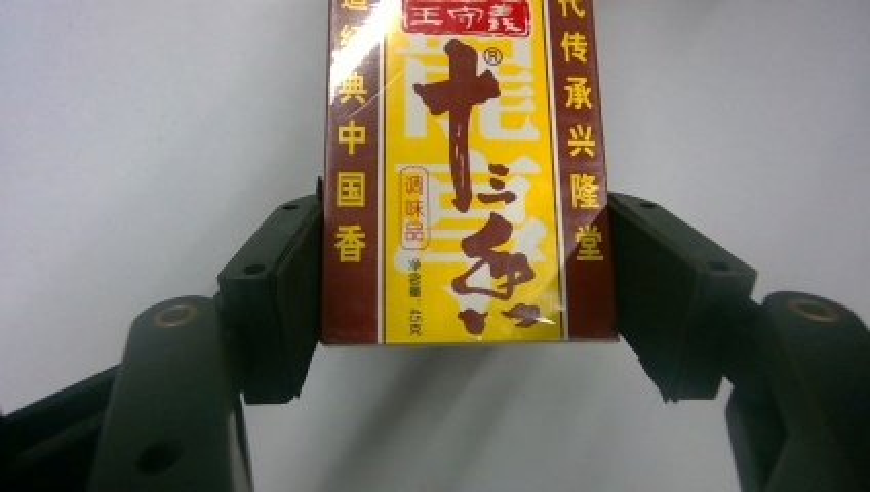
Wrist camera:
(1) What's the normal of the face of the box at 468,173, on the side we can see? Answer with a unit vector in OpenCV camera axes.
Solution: x=0.05, y=-0.15, z=-0.99
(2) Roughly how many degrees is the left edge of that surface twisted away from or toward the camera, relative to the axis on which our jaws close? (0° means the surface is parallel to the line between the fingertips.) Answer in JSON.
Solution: {"direction": "toward", "degrees": 3}
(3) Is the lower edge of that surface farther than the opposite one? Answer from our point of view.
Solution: nope
